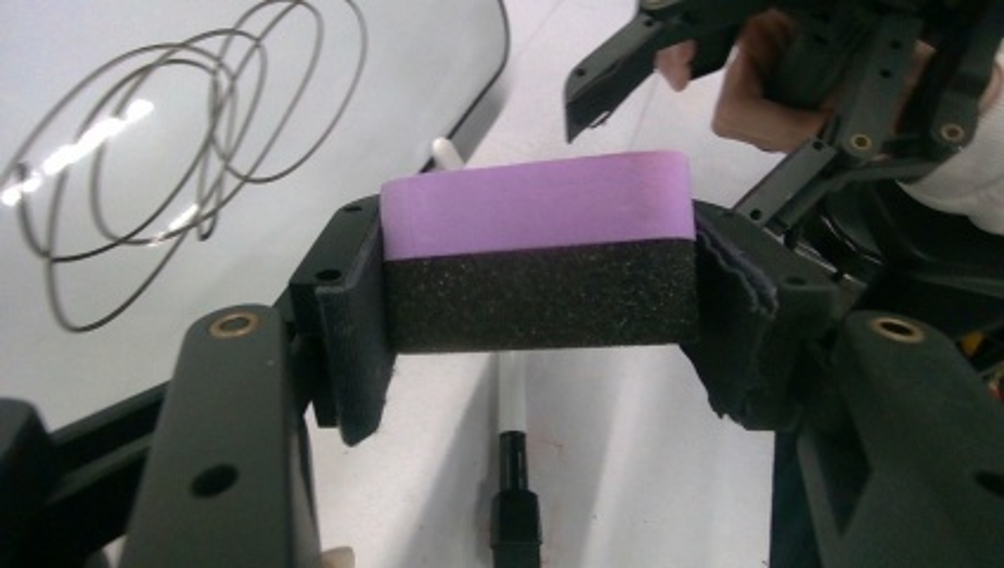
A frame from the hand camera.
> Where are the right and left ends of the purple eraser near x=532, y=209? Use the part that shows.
x=691, y=195 and x=380, y=223
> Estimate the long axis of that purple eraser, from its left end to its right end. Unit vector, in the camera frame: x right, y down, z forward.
(0.99, -0.07, -0.12)
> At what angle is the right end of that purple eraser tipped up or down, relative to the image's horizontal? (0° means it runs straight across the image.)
up by 5°
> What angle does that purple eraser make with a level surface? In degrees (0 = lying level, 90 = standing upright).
23°
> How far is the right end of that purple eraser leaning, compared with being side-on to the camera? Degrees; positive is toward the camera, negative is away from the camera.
3
